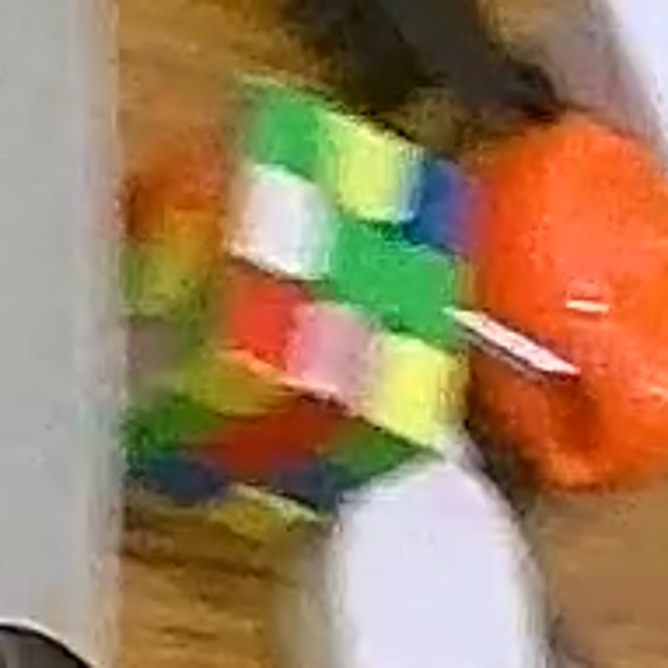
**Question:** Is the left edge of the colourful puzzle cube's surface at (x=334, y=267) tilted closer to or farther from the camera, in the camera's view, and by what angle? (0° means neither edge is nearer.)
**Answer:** 41° closer

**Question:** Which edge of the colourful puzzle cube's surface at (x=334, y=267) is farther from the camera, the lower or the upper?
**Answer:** upper

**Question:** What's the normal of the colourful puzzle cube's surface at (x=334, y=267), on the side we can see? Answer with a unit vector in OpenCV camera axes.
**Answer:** x=0.63, y=-0.30, z=-0.72

